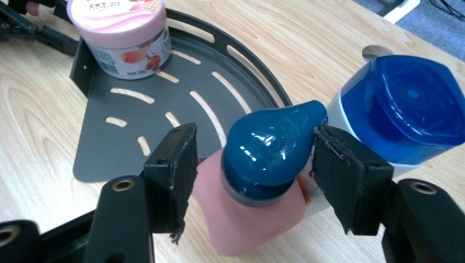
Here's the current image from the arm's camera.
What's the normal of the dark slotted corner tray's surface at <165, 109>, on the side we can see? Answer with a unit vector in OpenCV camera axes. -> (0.05, -0.47, -0.88)
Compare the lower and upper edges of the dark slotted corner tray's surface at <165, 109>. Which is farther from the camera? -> upper
